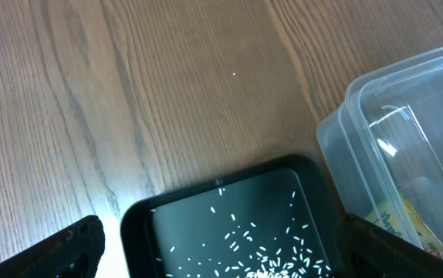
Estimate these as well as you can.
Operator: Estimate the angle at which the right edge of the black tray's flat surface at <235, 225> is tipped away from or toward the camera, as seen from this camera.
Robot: away from the camera by 4°
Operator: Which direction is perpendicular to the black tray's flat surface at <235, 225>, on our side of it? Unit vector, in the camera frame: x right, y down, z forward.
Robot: (0.01, -0.17, -0.98)
